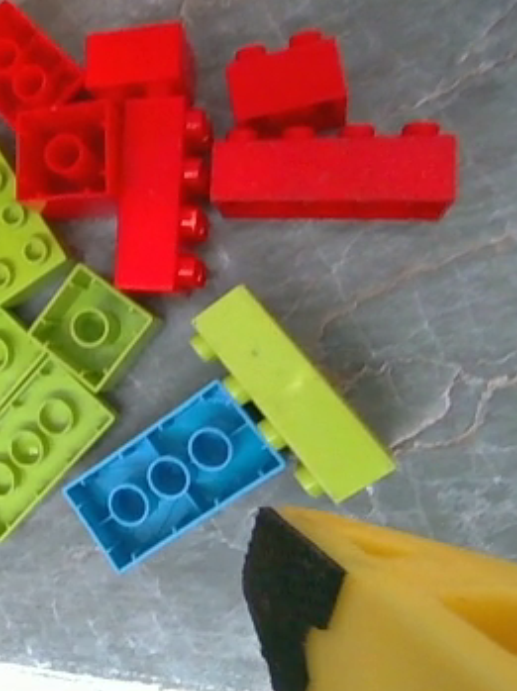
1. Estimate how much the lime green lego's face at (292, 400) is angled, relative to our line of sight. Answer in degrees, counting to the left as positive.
3
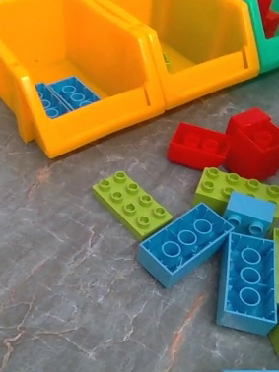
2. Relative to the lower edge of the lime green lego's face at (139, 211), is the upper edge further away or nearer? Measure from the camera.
Further away
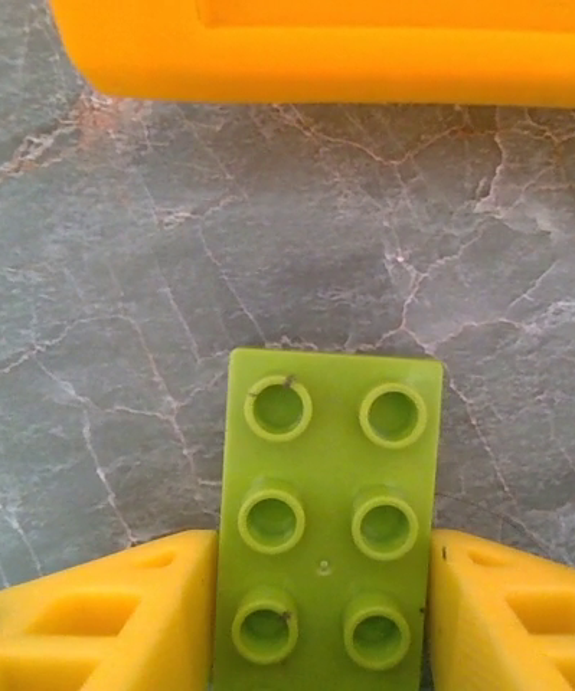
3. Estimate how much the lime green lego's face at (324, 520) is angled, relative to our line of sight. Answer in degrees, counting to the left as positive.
0
